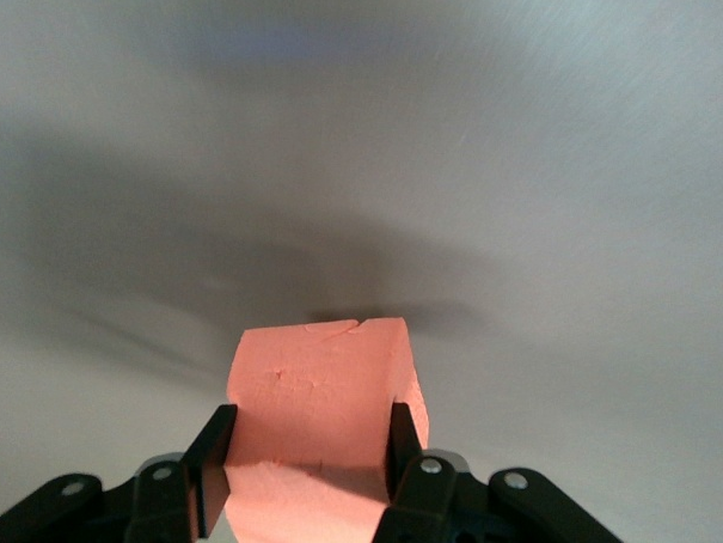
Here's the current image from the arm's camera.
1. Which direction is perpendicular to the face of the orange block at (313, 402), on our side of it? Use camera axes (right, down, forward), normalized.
[-0.21, -0.74, -0.64]
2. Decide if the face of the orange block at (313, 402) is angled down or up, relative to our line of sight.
up
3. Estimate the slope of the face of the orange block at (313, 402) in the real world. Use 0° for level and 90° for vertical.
78 degrees
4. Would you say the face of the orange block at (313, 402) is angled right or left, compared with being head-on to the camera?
left
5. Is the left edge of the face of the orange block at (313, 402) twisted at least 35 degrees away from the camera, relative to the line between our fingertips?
nope
